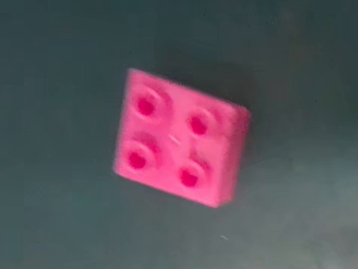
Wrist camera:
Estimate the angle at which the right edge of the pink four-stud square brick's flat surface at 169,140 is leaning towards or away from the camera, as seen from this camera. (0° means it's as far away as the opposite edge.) Towards by 21°
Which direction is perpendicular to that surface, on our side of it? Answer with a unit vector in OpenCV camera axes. x=-0.34, y=0.01, z=-0.94
